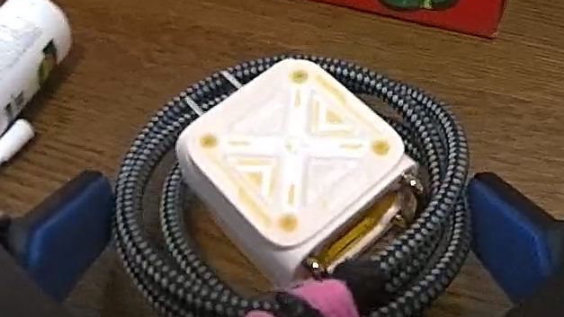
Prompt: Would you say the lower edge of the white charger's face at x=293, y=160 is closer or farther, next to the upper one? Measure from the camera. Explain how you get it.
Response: Normal (right, down, forward): x=-0.03, y=-0.48, z=-0.88
Result: Closer

